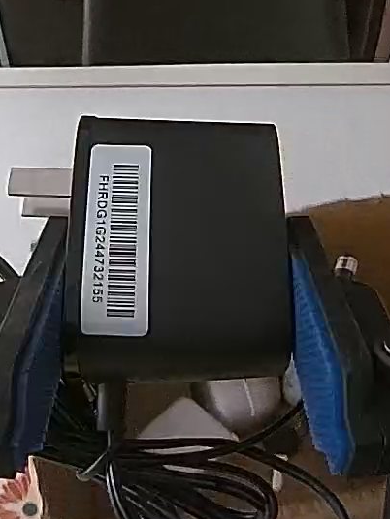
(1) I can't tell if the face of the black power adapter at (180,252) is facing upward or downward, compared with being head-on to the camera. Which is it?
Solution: upward
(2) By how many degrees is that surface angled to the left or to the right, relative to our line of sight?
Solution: to the right by 4 degrees
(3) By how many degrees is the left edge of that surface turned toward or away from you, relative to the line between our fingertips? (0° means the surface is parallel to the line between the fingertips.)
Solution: toward me by 2 degrees
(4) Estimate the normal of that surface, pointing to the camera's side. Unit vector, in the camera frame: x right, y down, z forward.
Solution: [0.08, -0.28, -0.96]
